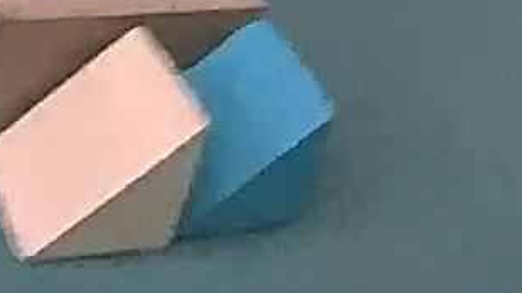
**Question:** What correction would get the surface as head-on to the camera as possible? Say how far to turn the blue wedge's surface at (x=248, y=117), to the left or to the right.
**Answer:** Turn it 24 degrees to the right

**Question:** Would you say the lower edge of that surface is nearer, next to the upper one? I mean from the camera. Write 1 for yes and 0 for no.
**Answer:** 1

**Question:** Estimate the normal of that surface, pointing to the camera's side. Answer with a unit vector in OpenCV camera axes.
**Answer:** x=-0.34, y=-0.47, z=-0.82

